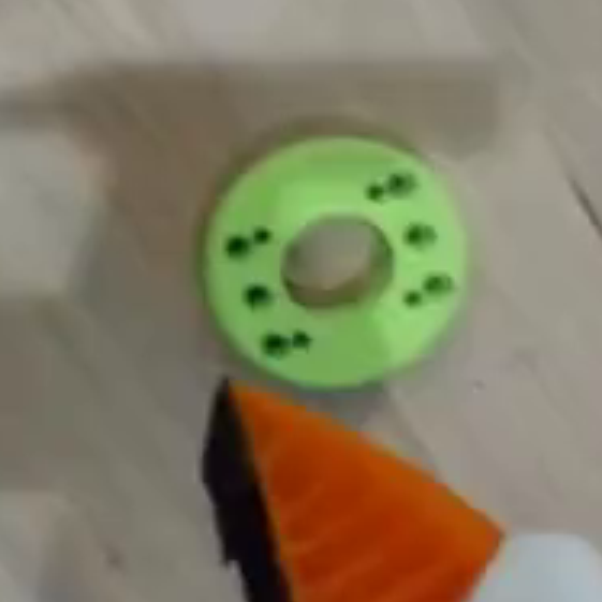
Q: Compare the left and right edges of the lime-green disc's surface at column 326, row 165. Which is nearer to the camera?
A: Left
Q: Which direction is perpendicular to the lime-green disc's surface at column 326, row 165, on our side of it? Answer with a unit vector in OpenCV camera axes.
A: (0.18, 0.16, -0.97)
